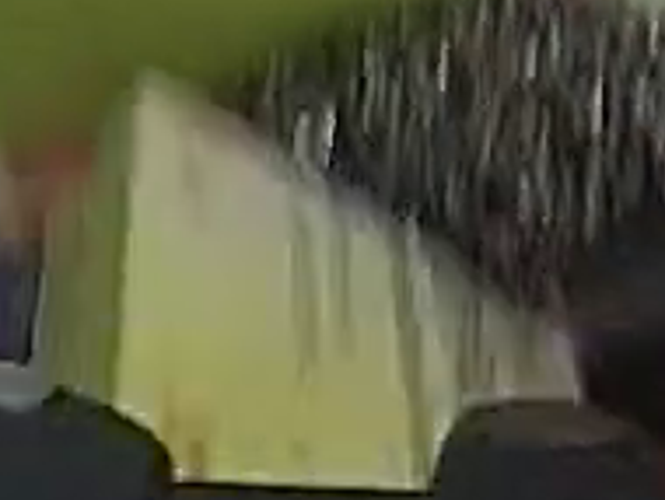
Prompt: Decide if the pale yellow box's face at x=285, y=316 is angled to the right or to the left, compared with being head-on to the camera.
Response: To the right

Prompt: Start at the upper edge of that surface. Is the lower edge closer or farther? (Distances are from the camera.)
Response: Closer

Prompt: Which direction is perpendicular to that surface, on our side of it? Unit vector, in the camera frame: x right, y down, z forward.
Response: (0.52, -0.76, -0.38)

